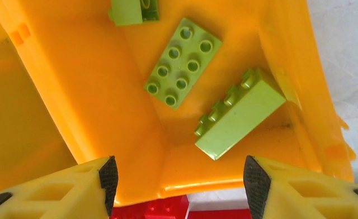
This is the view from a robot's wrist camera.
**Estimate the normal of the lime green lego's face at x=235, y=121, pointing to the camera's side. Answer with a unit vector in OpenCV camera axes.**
[-0.26, 0.41, -0.87]

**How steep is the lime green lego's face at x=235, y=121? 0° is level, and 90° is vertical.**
1 degree

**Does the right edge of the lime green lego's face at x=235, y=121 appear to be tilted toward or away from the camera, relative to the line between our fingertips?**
Toward

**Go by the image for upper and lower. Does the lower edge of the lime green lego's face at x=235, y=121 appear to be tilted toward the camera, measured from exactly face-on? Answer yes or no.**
No

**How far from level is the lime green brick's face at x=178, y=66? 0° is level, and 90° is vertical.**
3 degrees

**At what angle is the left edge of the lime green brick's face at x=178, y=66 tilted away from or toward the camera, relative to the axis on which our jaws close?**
Away by 13 degrees

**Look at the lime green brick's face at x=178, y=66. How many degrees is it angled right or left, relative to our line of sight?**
Left by 13 degrees

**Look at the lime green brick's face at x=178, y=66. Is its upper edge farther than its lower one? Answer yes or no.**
No

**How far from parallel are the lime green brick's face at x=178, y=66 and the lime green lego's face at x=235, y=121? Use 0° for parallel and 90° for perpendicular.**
3 degrees

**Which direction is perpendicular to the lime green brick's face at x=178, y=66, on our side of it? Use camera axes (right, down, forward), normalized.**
[-0.23, 0.39, -0.89]

